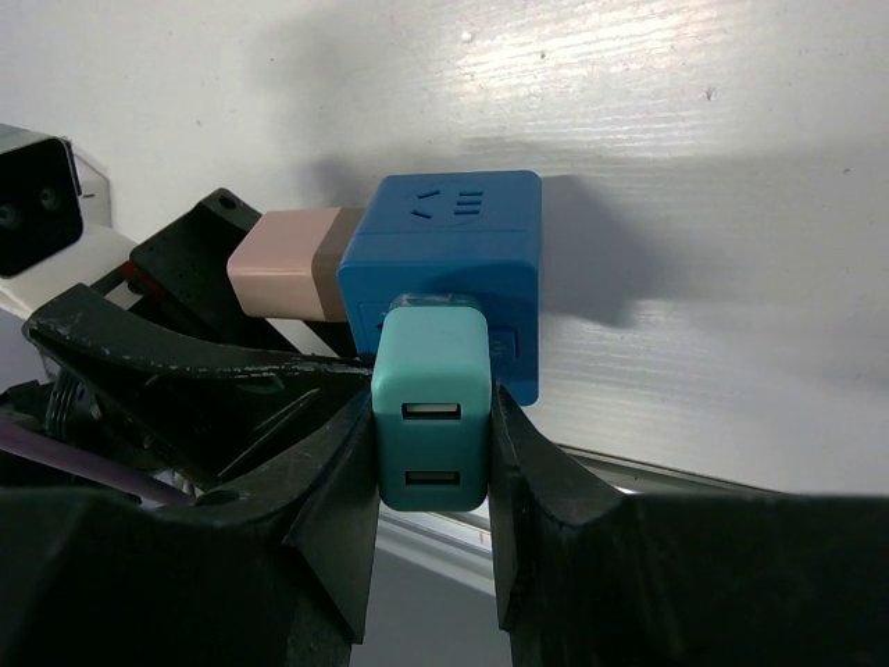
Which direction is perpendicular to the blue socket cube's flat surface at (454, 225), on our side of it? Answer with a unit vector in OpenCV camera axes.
[-0.10, -0.74, -0.66]
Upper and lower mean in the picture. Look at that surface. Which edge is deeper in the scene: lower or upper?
upper
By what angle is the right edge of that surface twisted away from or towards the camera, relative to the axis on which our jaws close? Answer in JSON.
{"direction": "towards", "degrees": 4}
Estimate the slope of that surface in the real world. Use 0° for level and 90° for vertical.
71°
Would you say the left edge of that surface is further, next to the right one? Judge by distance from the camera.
yes
